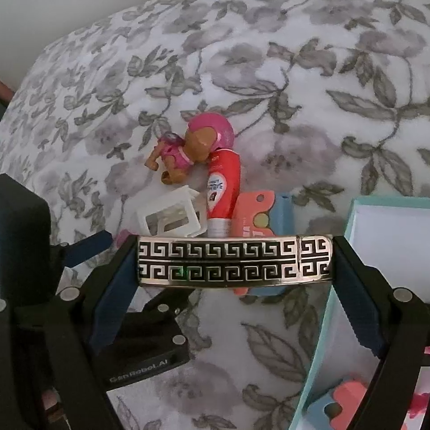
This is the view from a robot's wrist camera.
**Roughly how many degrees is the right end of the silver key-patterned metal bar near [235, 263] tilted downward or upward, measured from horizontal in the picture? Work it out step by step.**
Ends: right [333, 256]; left [137, 262]
Result: 2 degrees up

